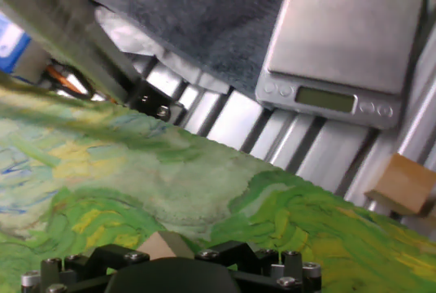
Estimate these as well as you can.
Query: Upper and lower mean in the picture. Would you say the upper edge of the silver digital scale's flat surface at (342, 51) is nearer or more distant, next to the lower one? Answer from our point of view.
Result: more distant
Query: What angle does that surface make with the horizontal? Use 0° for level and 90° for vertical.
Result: 1°
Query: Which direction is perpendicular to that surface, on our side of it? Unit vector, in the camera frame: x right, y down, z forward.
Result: [-0.13, -0.24, -0.96]
